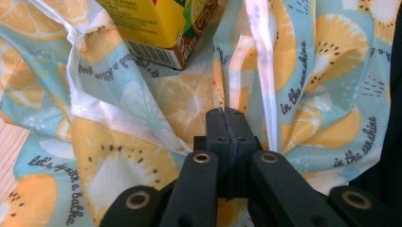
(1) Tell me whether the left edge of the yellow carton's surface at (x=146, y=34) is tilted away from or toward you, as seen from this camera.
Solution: Away.
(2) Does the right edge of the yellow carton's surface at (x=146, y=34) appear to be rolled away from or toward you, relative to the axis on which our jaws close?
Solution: Toward.
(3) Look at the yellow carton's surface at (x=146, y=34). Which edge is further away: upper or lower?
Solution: Lower.
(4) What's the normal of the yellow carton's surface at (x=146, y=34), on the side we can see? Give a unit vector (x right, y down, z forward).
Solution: [-0.35, 0.89, -0.30]
